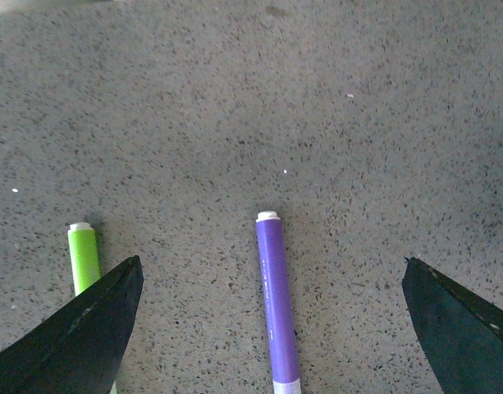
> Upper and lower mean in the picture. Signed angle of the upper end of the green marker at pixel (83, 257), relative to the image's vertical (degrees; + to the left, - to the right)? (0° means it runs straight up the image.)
5
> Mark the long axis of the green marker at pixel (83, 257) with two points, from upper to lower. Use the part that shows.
(80, 222) and (86, 293)
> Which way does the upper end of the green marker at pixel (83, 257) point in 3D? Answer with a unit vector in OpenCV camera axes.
x=-0.20, y=-0.95, z=0.22
